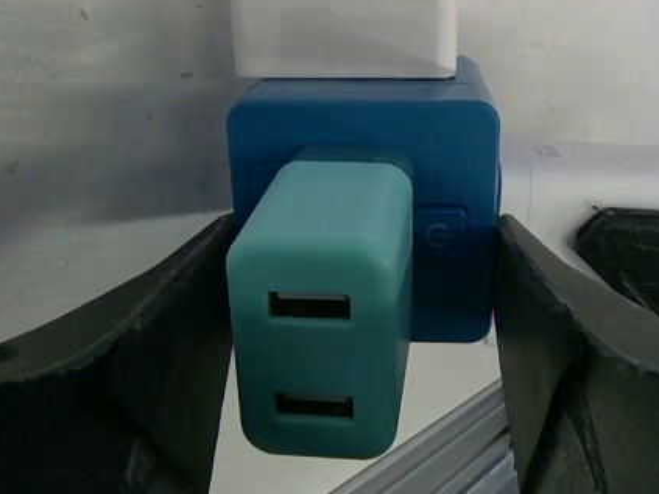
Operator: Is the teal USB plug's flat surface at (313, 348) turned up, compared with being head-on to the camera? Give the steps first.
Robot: Normal (right, down, forward): x=-0.11, y=0.43, z=-0.90
Result: No.
